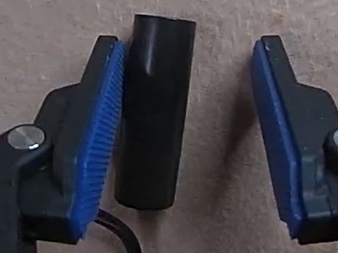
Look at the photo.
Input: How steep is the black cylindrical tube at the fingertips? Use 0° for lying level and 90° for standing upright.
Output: 4°
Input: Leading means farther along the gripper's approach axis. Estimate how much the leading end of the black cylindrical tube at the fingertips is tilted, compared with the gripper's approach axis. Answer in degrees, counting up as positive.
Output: 59
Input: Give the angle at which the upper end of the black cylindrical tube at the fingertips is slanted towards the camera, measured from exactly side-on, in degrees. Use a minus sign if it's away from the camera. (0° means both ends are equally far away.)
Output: 7
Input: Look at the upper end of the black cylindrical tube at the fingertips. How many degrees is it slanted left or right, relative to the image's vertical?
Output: 8° right
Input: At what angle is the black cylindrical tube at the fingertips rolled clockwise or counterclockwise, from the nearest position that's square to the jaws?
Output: 8° clockwise
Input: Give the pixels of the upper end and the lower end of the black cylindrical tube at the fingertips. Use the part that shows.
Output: x=165, y=17 and x=140, y=209
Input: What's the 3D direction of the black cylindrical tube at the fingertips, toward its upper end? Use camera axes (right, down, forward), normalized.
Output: [0.13, -0.98, -0.14]
